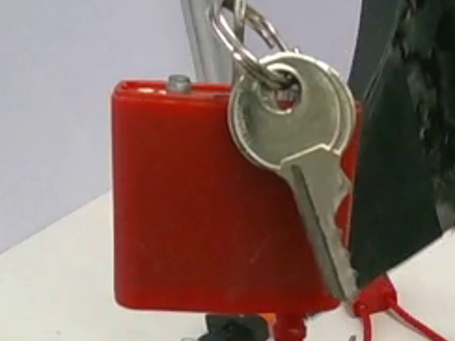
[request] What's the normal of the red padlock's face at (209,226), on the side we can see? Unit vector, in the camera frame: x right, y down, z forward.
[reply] [0.00, 0.21, -0.98]
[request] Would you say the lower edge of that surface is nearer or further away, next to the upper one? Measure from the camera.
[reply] further away
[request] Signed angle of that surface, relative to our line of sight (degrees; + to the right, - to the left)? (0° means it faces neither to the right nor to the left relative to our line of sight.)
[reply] -1
